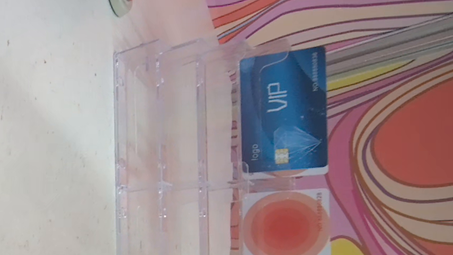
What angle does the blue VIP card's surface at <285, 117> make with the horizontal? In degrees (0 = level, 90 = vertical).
59°
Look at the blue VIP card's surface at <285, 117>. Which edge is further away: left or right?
right
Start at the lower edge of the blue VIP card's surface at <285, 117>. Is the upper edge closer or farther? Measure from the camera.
farther
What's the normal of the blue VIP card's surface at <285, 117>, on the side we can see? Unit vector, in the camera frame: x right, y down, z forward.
(0.37, -0.24, -0.90)
